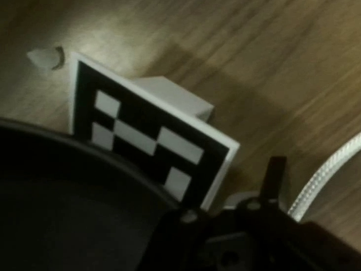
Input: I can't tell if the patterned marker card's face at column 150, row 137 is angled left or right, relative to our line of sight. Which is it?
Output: Left
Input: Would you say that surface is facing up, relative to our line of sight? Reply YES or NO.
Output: NO
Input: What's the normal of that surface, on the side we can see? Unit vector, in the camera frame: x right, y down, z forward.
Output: [-0.51, 0.50, -0.70]
